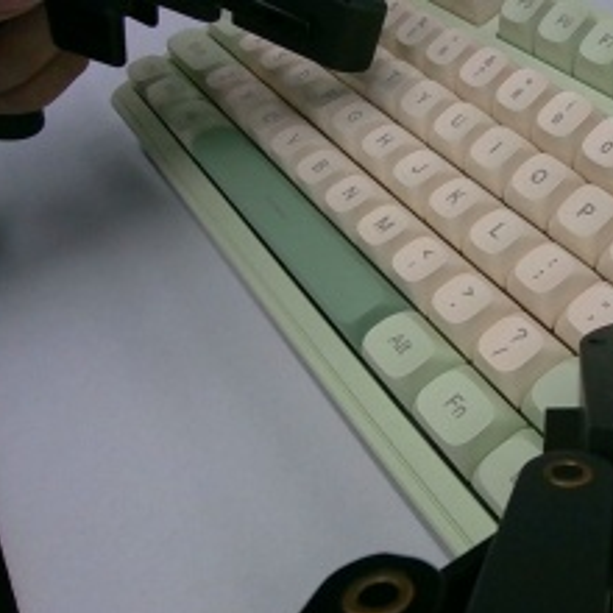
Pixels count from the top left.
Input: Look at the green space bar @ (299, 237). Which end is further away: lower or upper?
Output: upper
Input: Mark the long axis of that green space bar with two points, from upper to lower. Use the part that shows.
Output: (207, 131) and (380, 330)
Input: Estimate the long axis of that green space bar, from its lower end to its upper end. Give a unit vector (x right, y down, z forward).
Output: (-0.40, -0.55, 0.74)
